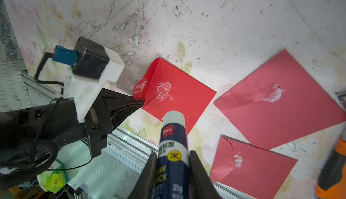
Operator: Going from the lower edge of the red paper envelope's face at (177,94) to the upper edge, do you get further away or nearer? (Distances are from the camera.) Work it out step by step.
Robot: Normal (right, down, forward): (-0.32, 0.41, -0.85)
Result: nearer
